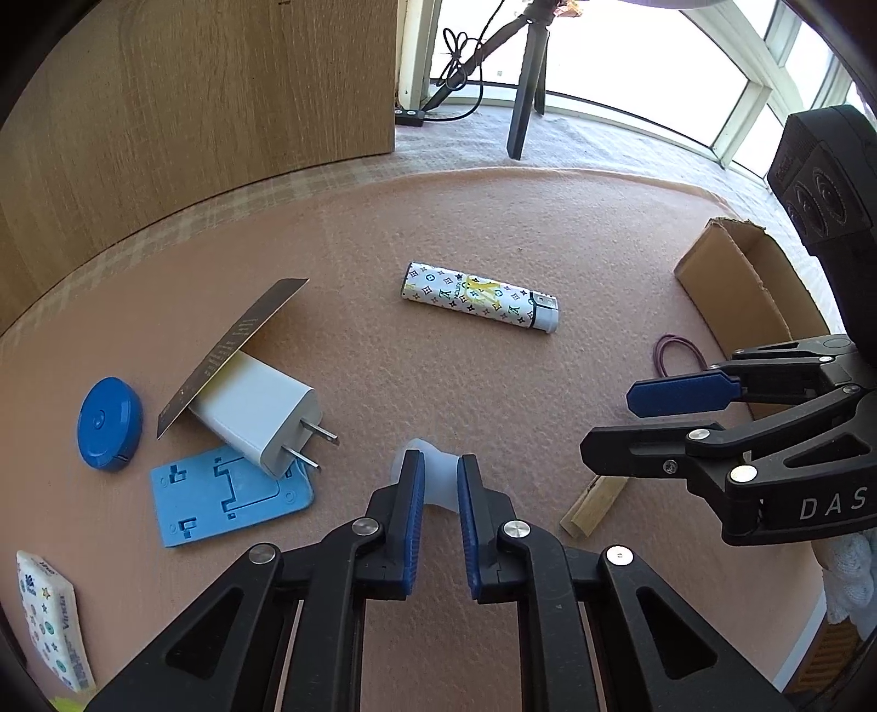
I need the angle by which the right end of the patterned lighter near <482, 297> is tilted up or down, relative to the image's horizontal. 14° down
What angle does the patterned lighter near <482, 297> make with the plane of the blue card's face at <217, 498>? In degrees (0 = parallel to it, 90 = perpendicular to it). 2°
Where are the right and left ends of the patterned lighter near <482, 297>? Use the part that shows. <559, 318> and <403, 279>
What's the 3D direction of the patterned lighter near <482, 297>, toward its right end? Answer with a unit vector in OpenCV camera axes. x=0.97, y=0.23, z=0.00
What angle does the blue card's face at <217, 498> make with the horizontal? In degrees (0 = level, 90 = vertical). 4°
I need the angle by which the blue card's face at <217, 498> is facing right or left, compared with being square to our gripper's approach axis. 12° right
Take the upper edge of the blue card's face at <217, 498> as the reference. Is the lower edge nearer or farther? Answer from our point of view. nearer
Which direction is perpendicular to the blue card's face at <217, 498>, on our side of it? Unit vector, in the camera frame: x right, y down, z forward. x=0.16, y=-0.53, z=-0.83
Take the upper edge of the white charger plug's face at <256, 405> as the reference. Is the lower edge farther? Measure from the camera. no
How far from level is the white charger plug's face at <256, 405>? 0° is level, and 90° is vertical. 9°
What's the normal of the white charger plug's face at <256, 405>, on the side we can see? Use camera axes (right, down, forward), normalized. x=0.09, y=-0.62, z=-0.78
